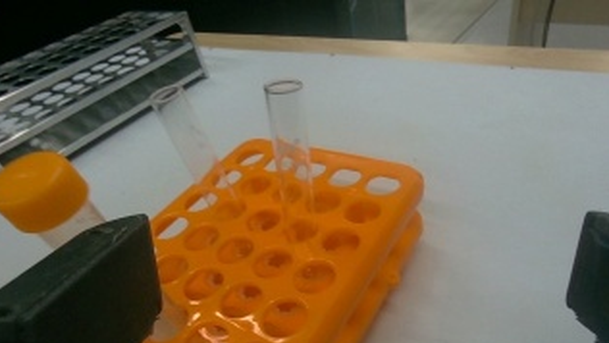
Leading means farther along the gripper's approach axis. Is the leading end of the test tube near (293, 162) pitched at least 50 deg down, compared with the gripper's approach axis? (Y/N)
Y
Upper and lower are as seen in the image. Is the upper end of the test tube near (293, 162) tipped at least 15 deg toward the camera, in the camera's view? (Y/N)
Y
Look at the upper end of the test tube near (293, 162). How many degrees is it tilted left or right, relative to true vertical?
7 deg right
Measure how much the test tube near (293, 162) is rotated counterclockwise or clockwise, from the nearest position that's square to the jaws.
3 deg counterclockwise
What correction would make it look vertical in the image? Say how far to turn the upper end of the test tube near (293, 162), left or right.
Turn it 7 deg right
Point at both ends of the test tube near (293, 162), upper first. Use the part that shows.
(283, 79) and (302, 240)
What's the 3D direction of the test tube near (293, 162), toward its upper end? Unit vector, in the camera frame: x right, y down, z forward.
x=-0.08, y=-0.83, z=-0.55
